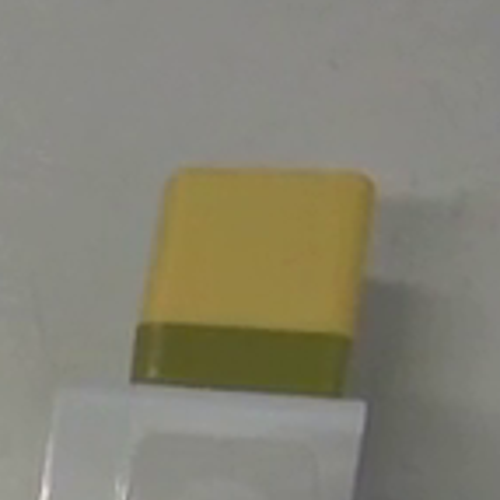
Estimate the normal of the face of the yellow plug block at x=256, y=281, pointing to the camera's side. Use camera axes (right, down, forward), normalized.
[0.00, -0.40, -0.92]

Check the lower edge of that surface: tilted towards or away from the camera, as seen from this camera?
Towards

